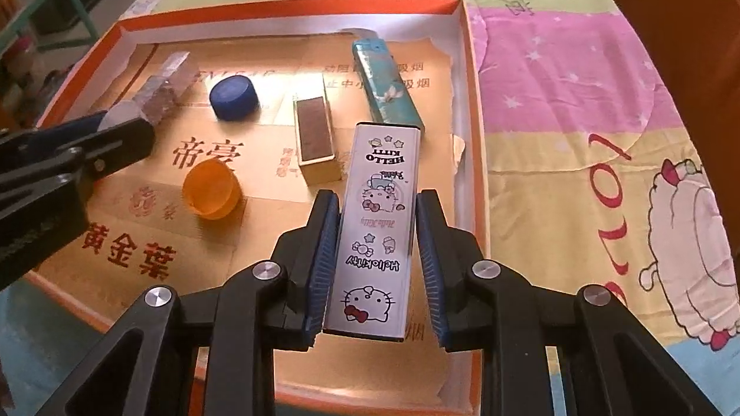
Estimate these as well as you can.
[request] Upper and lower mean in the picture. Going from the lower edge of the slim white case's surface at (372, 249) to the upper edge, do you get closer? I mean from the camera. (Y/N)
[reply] N
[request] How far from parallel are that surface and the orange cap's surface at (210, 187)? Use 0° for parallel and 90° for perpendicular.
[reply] 13°.
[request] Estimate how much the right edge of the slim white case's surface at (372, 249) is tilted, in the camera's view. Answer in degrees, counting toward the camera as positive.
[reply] 3
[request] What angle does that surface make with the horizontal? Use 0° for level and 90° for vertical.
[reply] 6°.
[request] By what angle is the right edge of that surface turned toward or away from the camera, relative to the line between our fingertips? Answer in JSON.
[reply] {"direction": "toward", "degrees": 2}
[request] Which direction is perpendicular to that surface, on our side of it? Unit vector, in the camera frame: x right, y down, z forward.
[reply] x=-0.05, y=-0.35, z=-0.93
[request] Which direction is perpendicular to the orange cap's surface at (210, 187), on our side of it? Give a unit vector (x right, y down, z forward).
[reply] x=-0.09, y=-0.13, z=-0.99
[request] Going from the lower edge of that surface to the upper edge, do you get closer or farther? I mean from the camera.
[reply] Farther.
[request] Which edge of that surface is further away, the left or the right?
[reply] The left edge.
